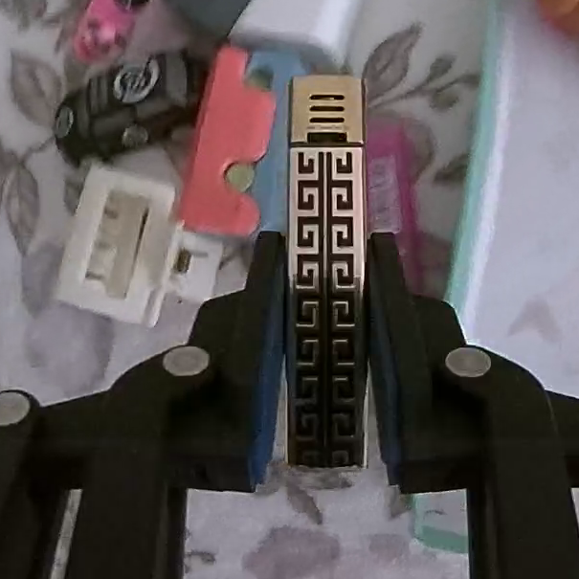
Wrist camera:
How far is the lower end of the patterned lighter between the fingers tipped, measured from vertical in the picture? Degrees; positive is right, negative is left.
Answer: -1
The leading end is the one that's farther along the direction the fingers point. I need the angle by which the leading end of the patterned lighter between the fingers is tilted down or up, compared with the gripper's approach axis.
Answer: 55° up
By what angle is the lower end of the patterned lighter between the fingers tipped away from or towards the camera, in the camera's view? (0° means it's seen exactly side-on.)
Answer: 3° towards
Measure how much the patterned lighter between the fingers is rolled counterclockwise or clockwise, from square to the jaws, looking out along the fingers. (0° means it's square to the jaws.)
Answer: 1° clockwise
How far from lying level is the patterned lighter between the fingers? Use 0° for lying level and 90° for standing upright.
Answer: 7°
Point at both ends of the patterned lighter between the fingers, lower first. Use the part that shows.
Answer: (323, 469) and (329, 75)
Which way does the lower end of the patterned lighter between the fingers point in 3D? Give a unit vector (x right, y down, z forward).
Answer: (-0.02, 1.00, -0.01)
